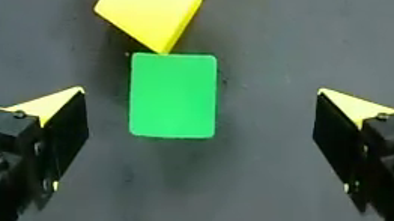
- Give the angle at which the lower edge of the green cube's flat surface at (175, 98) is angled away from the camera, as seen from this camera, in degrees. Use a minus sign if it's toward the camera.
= 4
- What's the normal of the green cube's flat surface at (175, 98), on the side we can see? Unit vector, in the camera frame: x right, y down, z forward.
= (0.02, 0.11, -0.99)
